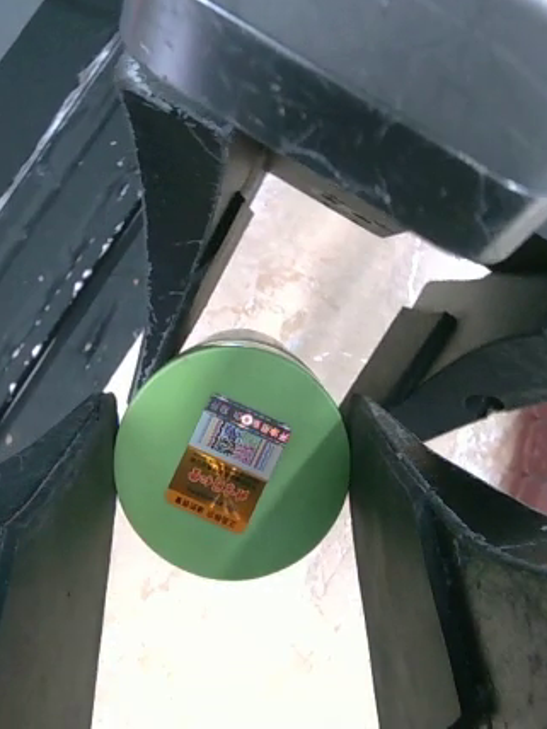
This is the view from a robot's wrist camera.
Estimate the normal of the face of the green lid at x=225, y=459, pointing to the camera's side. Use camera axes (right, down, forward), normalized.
x=0.05, y=0.09, z=-0.99
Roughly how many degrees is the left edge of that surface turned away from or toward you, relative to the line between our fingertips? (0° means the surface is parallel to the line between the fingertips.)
0°
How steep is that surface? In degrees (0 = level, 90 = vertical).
7°
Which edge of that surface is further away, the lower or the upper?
lower
